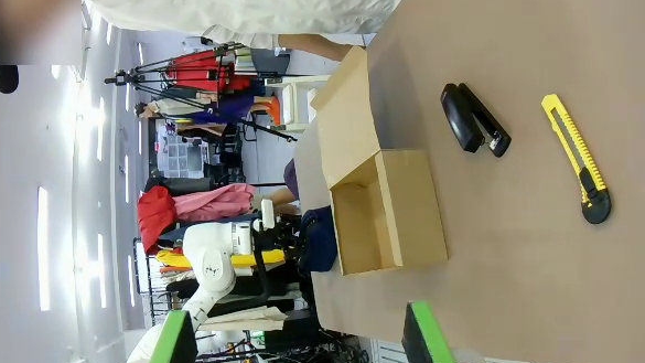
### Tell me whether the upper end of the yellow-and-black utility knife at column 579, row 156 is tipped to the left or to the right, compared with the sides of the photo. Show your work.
Ends: upper column 549, row 94; lower column 604, row 220
Result: To the left

